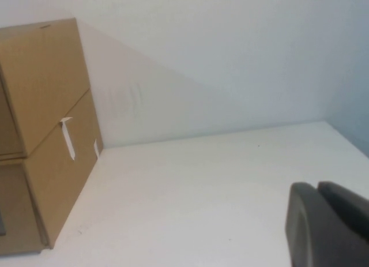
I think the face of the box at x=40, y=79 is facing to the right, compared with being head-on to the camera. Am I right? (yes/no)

Yes

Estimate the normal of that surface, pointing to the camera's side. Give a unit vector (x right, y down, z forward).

(1.00, -0.07, -0.01)

